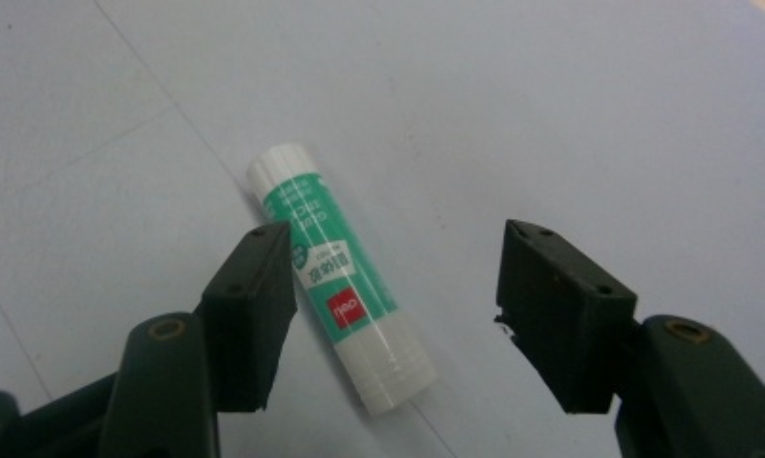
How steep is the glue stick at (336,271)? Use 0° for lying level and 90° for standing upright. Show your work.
Ends: lower (404,400); upper (271,148)
Axis, upper to lower (right, down, forward): [0.49, 0.85, -0.22]
Up: [0.15, -0.34, -0.93]
Result: 0°
